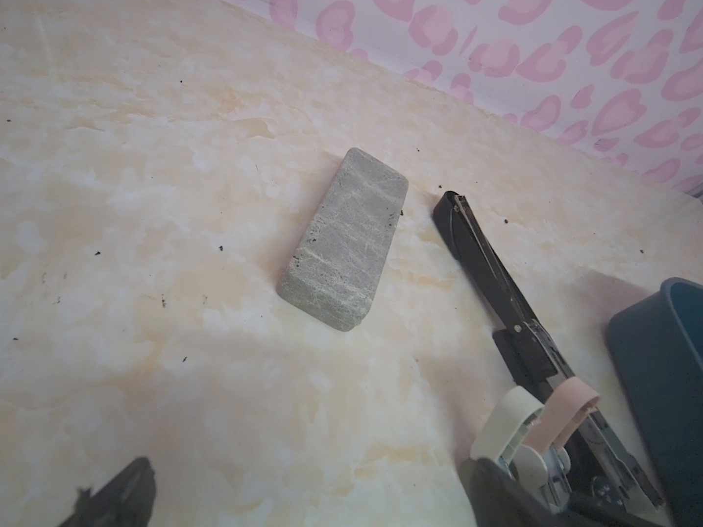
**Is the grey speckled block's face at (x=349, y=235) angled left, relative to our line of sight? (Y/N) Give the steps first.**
Normal (right, down, forward): x=0.41, y=-0.54, z=-0.74
Result: N

